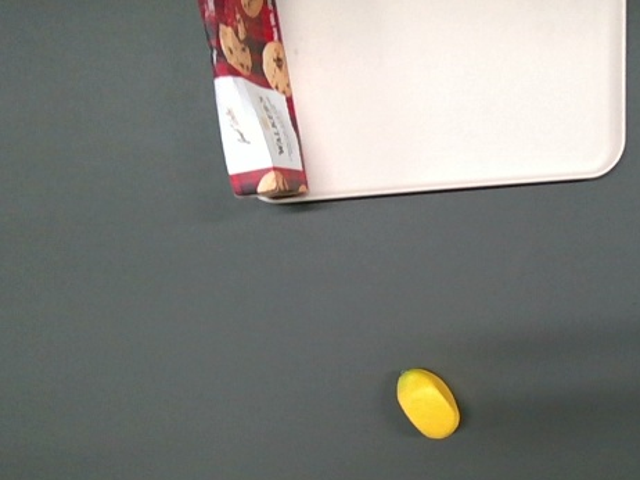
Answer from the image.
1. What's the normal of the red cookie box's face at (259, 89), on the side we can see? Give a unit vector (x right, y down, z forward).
(0.77, -0.16, -0.61)
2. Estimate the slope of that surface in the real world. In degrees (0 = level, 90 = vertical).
66°
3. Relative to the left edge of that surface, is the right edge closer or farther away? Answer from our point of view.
farther away
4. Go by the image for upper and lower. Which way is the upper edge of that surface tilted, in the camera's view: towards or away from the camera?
away
